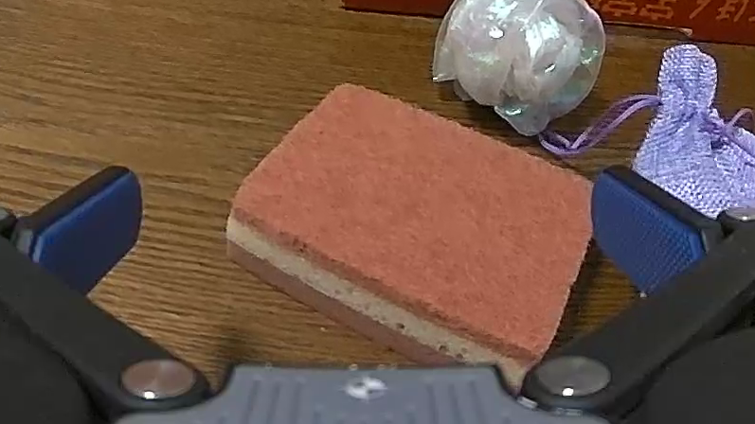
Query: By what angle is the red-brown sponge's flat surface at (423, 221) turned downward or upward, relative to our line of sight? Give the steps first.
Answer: Normal (right, down, forward): x=0.15, y=-0.61, z=-0.77
Result: 38° up
